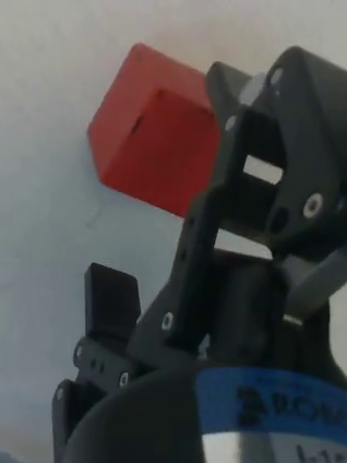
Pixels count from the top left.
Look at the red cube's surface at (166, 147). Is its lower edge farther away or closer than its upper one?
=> Farther away.
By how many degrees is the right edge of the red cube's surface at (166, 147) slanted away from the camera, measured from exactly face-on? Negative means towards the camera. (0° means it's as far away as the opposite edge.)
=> 10
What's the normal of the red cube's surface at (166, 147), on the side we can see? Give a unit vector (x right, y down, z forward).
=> (0.16, 0.57, -0.81)
